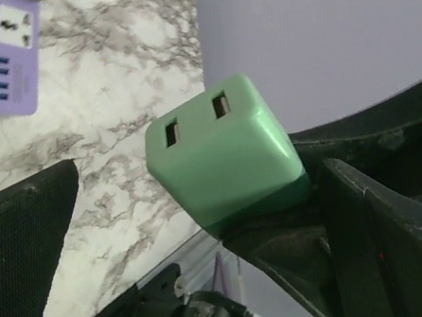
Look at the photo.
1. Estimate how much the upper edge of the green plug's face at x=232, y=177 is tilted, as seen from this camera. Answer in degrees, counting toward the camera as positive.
44
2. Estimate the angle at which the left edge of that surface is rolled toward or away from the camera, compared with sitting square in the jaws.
Toward by 6°
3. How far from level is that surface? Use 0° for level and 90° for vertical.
62°
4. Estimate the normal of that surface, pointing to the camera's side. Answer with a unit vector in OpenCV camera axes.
x=0.11, y=0.65, z=-0.75
